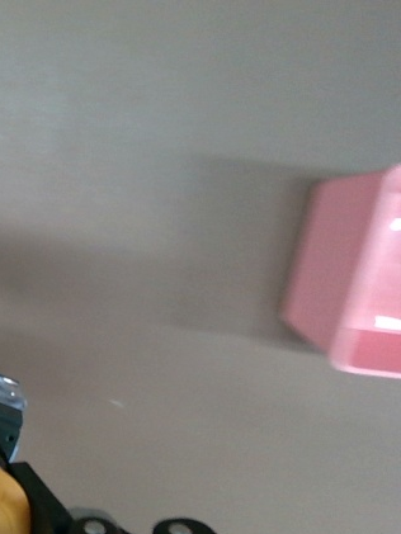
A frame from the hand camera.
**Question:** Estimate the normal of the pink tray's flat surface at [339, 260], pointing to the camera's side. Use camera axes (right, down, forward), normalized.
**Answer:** (-0.95, -0.13, -0.28)

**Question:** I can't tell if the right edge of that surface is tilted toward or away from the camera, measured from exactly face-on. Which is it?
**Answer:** toward the camera

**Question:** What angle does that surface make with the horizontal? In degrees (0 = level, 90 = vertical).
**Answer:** 84°

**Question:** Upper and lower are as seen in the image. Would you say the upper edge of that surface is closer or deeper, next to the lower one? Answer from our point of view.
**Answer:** deeper

